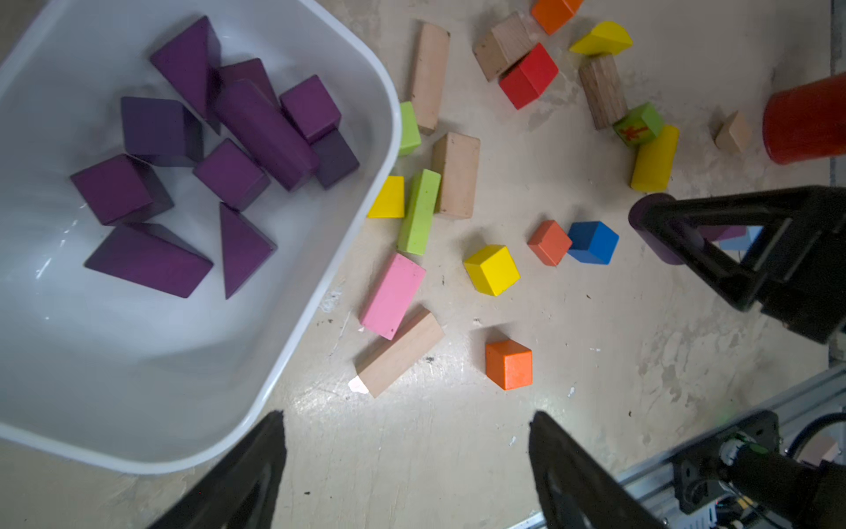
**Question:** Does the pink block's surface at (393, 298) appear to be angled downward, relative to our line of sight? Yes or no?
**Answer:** Yes.

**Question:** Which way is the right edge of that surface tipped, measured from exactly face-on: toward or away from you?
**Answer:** Away.

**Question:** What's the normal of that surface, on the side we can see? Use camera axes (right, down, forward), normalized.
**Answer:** x=0.34, y=0.08, z=-0.94

